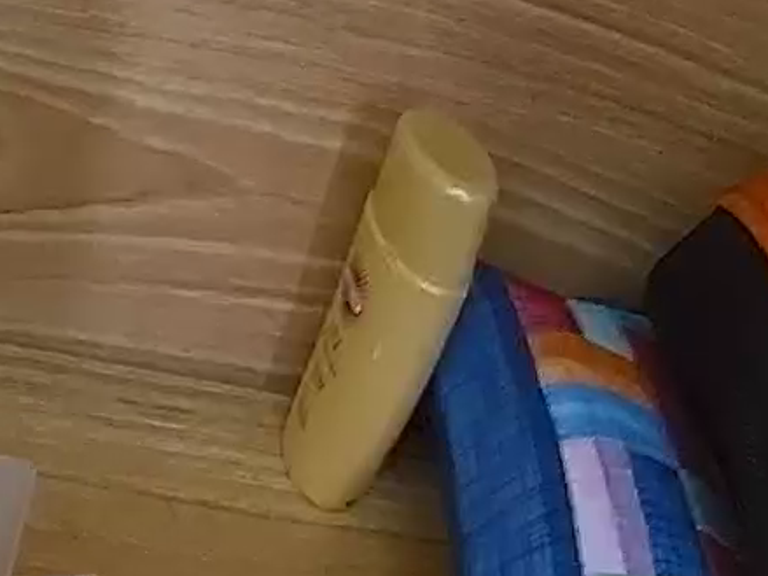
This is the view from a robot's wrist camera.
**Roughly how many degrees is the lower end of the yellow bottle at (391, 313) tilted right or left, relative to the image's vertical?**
Left by 21 degrees

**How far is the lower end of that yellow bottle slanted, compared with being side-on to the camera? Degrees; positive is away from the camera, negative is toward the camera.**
33

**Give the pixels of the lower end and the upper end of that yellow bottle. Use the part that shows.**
(310, 501) and (457, 120)

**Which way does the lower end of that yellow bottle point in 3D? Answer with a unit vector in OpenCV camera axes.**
(-0.32, 0.80, 0.51)

